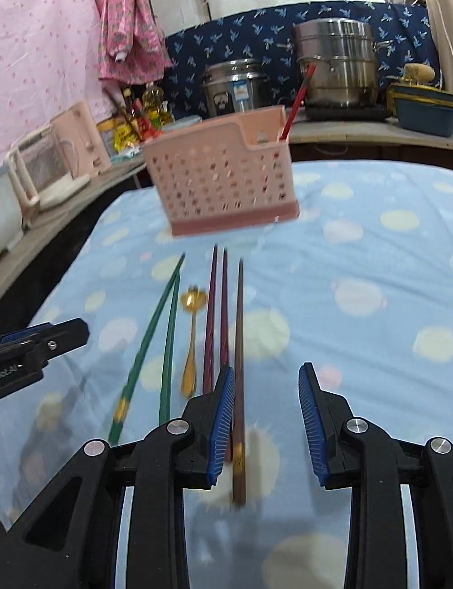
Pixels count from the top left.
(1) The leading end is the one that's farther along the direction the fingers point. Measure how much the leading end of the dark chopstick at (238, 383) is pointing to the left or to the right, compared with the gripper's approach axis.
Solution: left by 3°
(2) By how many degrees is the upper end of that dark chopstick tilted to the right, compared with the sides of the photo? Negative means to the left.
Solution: 0
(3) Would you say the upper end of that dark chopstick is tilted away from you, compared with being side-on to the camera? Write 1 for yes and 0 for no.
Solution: 1
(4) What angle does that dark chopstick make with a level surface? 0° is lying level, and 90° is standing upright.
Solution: 1°
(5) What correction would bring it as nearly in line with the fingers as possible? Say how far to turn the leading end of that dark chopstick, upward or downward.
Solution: turn it down by 29°
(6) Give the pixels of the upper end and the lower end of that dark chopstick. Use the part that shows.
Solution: (241, 258) and (239, 505)
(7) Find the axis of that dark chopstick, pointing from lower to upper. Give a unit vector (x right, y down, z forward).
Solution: x=0.05, y=-0.67, z=0.74
